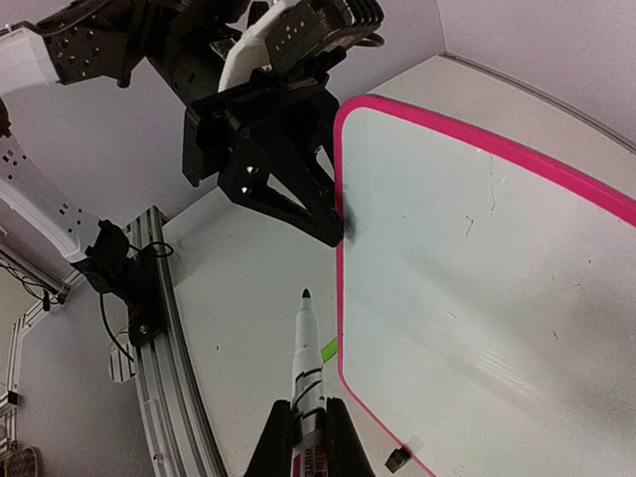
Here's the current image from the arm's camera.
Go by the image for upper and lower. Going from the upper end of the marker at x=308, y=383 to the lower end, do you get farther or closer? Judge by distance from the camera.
Closer.
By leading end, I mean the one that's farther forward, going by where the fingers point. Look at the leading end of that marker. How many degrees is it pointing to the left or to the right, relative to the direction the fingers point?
1 deg to the left.
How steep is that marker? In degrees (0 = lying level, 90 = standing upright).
20 deg.
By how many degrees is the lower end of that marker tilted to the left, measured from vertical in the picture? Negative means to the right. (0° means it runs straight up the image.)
-1
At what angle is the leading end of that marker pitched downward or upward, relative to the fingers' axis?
4 deg upward.
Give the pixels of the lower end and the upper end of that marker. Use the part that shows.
x=310, y=476 and x=307, y=289
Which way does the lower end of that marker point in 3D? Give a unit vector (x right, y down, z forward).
[0.03, 0.51, -0.86]
